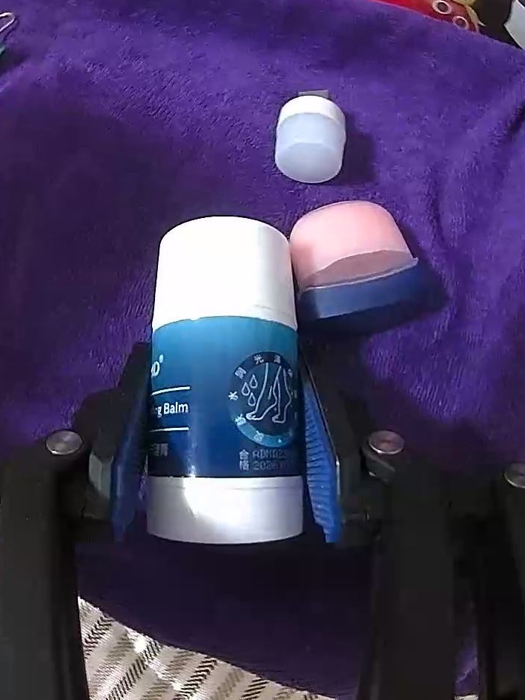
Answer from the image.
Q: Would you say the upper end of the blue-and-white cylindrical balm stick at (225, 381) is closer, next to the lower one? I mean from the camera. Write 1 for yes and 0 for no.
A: 0
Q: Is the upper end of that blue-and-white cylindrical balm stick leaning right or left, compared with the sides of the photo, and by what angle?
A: left by 2 degrees
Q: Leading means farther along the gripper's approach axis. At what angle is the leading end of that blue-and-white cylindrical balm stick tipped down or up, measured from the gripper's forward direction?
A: up by 47 degrees
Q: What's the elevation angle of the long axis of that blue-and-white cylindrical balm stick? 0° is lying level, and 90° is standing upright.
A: 1 degree
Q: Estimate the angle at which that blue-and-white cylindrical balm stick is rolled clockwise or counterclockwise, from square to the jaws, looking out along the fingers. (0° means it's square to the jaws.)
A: counterclockwise by 2 degrees
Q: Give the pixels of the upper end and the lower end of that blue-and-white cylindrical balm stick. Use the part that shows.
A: (221, 216) and (230, 543)
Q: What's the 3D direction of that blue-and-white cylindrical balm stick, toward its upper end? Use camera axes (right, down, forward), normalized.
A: x=-0.06, y=-0.97, z=0.25
